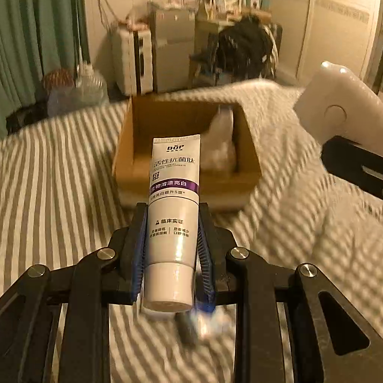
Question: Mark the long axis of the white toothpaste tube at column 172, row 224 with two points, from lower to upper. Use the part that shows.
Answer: column 167, row 314 and column 177, row 133

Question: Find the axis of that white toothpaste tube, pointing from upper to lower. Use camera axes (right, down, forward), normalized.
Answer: [-0.01, 0.89, -0.45]

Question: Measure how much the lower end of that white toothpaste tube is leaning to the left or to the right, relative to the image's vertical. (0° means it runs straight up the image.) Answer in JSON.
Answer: {"direction": "left", "degrees": 3}

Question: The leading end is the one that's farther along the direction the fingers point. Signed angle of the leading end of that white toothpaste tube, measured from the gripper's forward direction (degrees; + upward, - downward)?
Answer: 38

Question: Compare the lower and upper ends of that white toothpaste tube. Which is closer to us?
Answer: Lower

